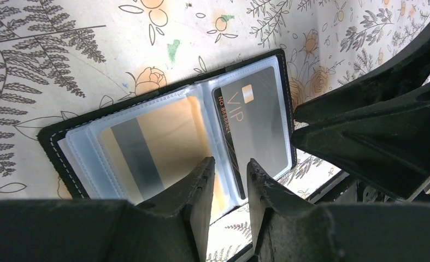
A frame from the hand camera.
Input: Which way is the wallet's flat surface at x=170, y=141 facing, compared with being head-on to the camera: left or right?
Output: Right
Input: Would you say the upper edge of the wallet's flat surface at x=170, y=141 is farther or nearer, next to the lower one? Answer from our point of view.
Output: Nearer
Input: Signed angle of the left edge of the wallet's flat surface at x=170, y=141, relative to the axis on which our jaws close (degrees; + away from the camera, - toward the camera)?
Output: -34
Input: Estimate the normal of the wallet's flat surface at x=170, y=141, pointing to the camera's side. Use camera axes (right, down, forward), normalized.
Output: [0.50, 0.21, -0.84]
